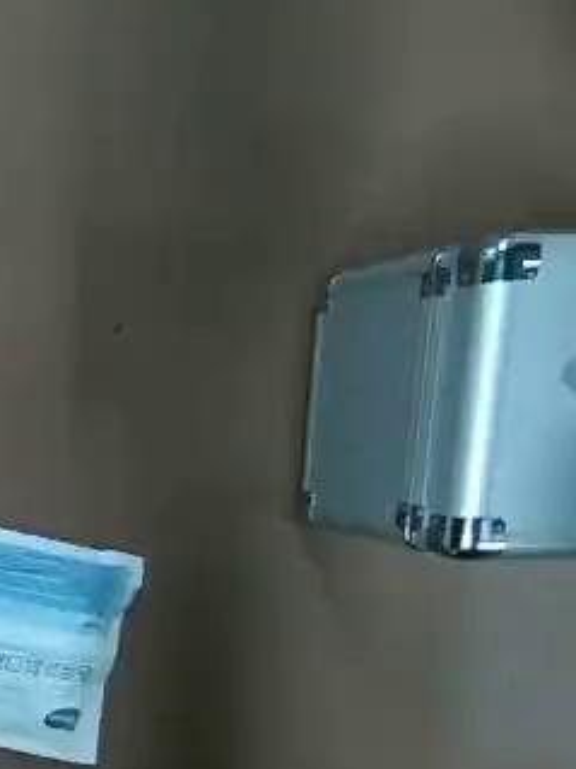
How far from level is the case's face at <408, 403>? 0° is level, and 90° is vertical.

90 degrees

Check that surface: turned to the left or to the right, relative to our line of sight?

To the left

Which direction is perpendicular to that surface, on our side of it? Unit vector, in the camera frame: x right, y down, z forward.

(-0.88, -0.05, -0.48)

